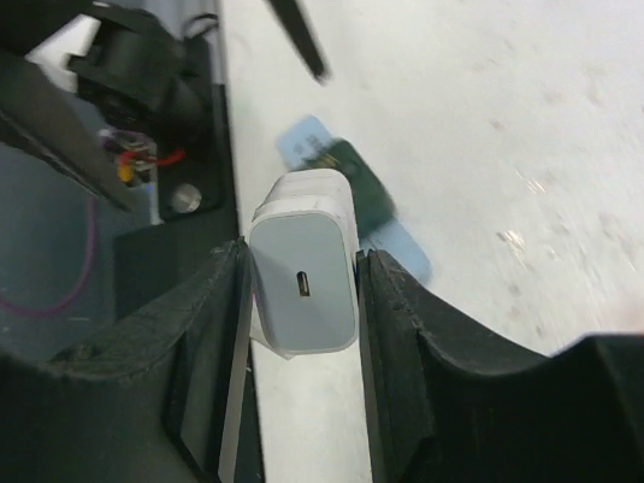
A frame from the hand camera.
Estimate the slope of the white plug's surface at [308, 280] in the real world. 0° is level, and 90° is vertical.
36 degrees
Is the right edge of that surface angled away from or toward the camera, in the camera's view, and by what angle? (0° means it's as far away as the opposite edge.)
Toward by 9 degrees
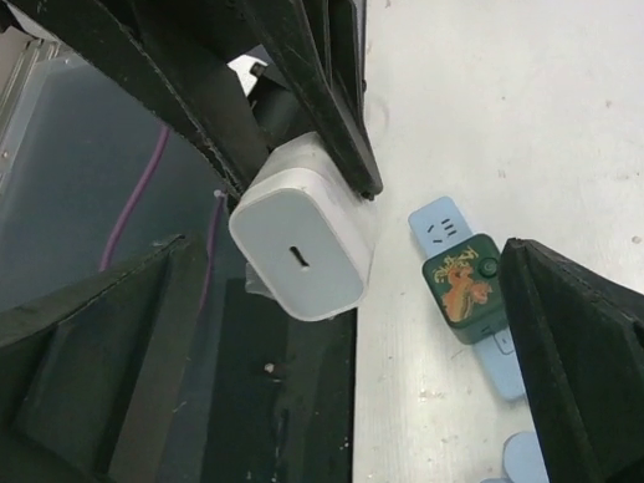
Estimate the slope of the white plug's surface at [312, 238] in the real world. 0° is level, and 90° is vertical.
57 degrees
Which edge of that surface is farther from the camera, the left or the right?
Left
